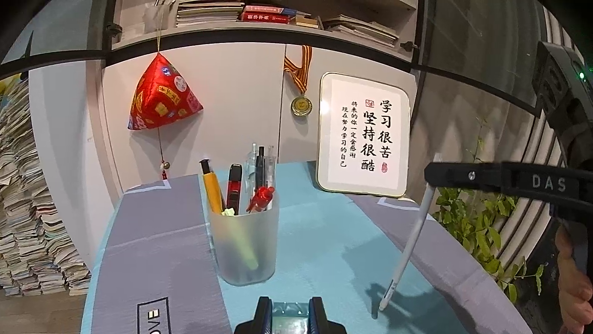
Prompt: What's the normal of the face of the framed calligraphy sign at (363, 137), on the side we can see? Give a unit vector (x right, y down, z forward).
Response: x=0.10, y=-0.04, z=-0.99

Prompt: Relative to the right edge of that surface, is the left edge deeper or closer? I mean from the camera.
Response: closer

